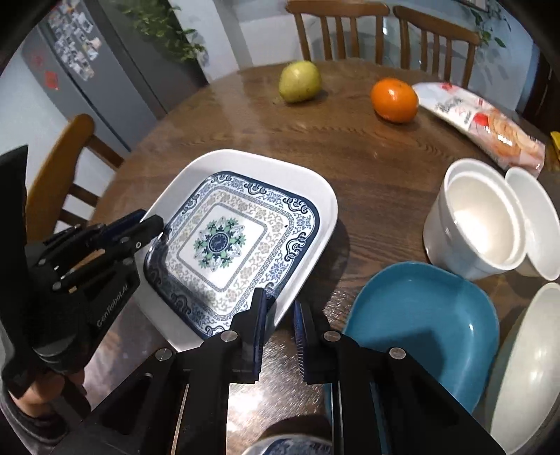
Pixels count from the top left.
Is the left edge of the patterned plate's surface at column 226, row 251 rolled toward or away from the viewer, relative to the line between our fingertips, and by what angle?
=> Away by 14 degrees.
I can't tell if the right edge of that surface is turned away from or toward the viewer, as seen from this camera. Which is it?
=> Toward.
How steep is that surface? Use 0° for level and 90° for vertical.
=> 2 degrees.
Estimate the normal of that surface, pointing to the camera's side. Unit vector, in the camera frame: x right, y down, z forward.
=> x=-0.22, y=-0.44, z=-0.87
